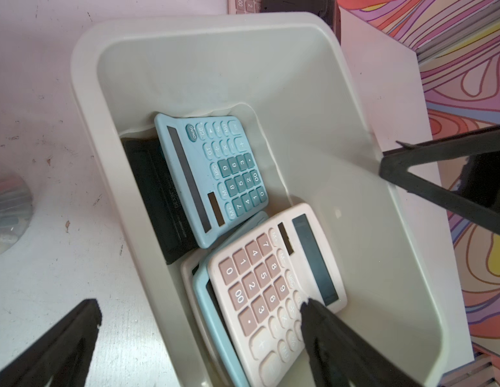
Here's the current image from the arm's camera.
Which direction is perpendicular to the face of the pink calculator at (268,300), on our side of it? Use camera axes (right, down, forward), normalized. x=0.65, y=-0.22, z=-0.73
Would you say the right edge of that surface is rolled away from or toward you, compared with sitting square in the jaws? Away.
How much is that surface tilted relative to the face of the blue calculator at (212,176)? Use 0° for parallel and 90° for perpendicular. 10°.
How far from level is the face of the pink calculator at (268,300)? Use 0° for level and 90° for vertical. 6°.
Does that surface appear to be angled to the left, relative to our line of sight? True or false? False.
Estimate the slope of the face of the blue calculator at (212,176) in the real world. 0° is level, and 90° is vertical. 15°.
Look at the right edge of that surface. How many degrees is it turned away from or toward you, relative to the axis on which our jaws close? 37° away.
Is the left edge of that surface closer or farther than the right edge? Closer.
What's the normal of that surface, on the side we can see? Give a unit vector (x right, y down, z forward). x=0.77, y=-0.21, z=-0.61
